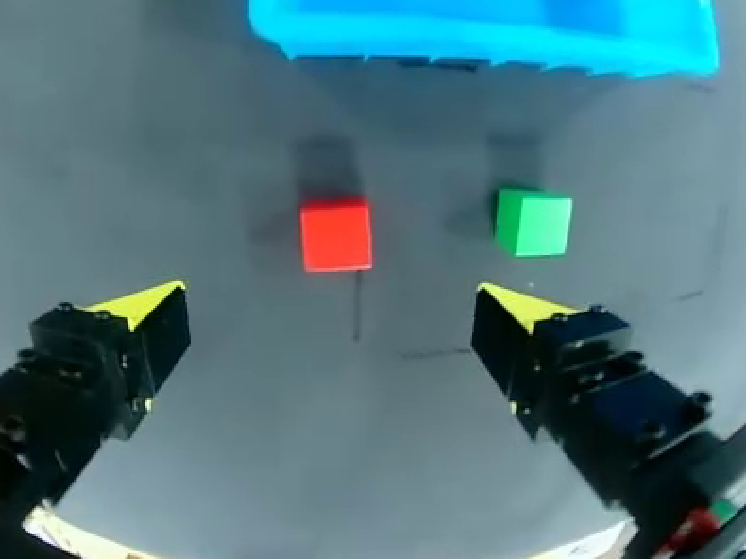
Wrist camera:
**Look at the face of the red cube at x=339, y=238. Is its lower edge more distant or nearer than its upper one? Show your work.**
Normal (right, down, forward): (0.10, 0.29, -0.95)
Result: More distant

